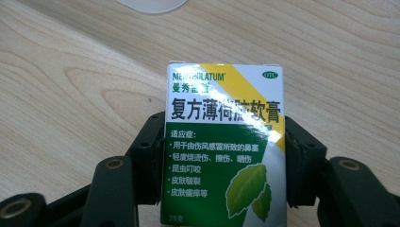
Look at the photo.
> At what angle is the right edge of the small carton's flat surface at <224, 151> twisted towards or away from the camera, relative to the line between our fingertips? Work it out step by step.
Normal (right, down, forward): (-0.01, -0.13, -0.99)
Line between the fingertips: (1.00, 0.01, 0.01)
Result: 1° towards the camera
